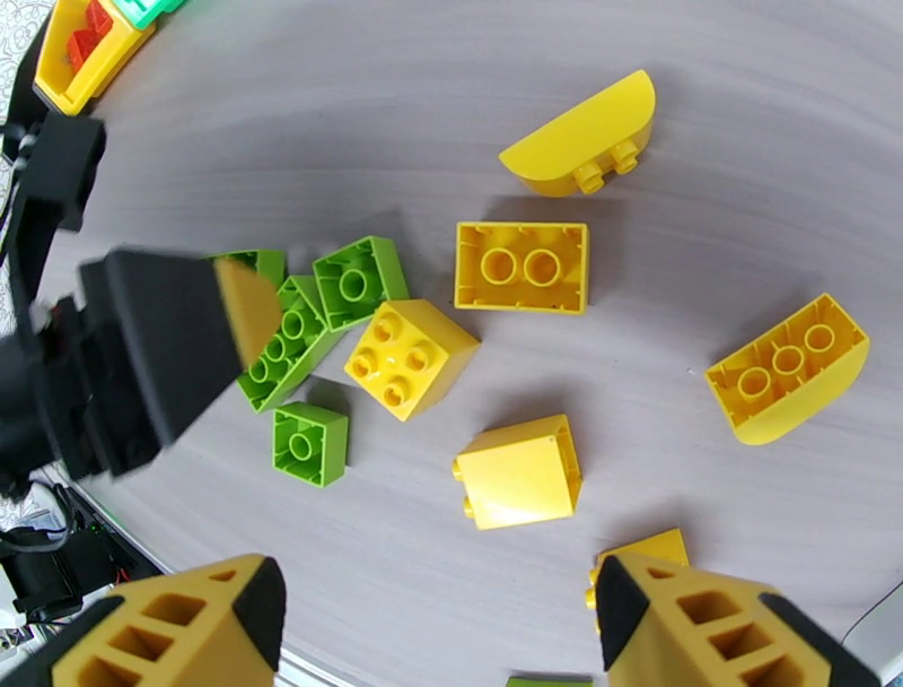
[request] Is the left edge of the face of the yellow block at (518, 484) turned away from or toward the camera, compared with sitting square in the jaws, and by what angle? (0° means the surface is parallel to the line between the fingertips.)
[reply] 19 degrees away from the camera.
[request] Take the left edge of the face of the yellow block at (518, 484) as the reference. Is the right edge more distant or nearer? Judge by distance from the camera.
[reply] Nearer.
